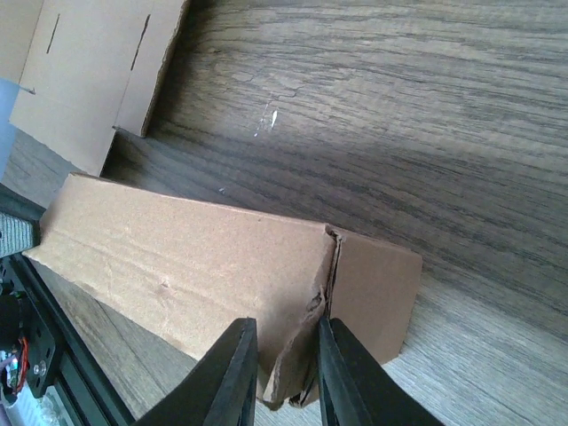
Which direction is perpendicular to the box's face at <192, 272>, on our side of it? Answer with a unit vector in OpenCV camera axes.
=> x=-0.50, y=-0.35, z=-0.79
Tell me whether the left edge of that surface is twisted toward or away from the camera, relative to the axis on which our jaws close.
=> Away
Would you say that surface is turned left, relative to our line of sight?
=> Yes
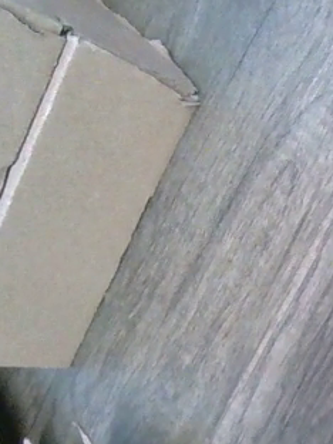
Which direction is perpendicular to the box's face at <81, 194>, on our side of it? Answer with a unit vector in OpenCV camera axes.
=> x=0.40, y=0.48, z=-0.78
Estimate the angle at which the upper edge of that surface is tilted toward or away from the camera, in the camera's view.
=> 28° toward
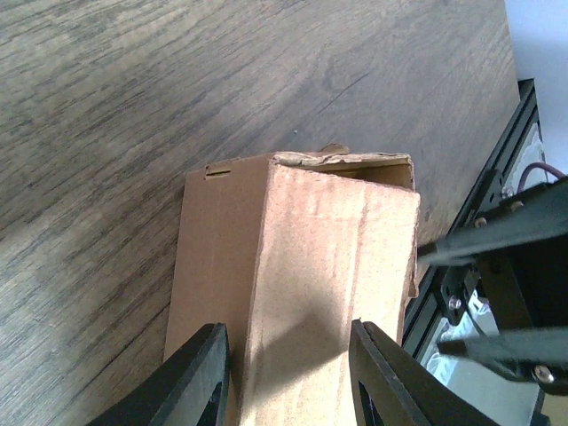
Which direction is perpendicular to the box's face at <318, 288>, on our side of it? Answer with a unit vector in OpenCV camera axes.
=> x=0.41, y=0.04, z=-0.91
